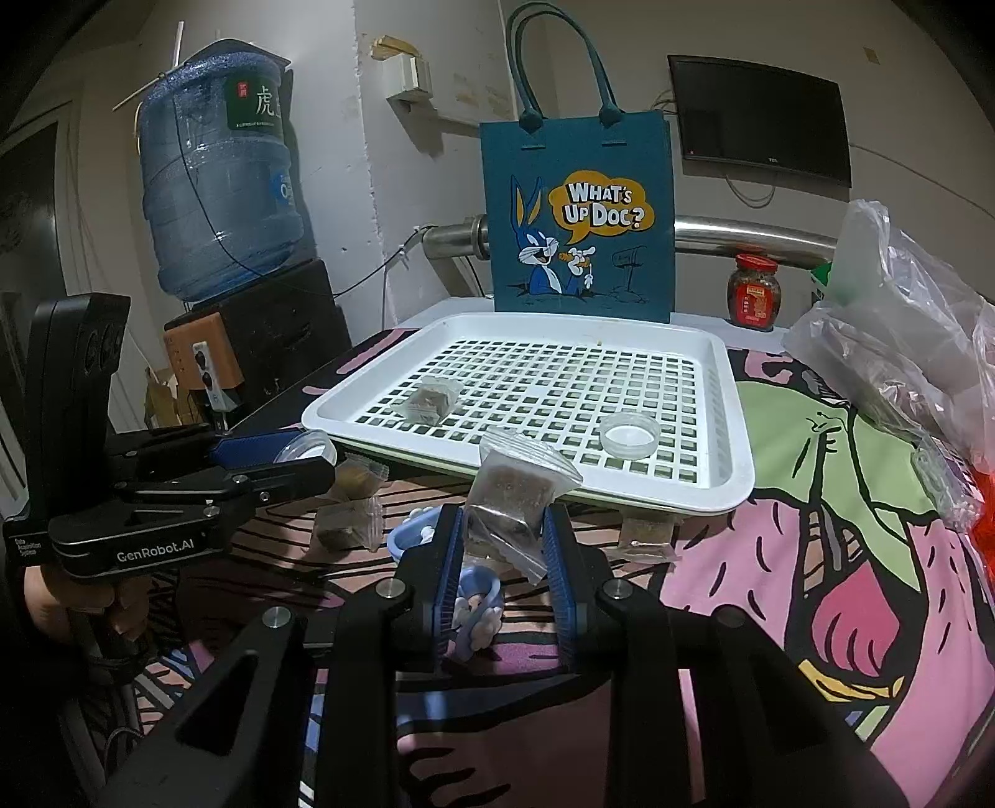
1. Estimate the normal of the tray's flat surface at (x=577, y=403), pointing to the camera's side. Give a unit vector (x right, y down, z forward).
(-0.10, -0.86, -0.50)
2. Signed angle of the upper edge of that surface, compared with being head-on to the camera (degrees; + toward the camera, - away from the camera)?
-60
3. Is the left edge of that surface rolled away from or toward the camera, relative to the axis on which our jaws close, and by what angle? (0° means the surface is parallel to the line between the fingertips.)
away by 6°
